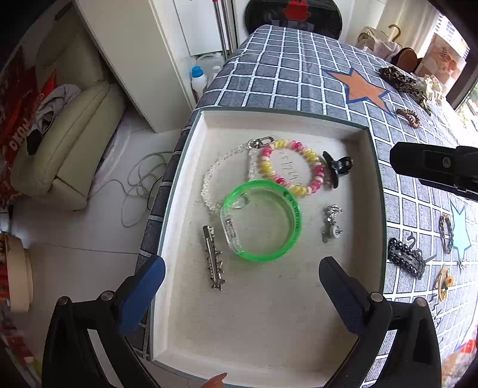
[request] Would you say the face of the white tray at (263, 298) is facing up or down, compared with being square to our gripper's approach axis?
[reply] Up
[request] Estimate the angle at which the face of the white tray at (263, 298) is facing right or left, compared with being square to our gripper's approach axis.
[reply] 8° left
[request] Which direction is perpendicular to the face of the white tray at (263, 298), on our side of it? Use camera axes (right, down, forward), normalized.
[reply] [-0.11, -0.35, -0.93]
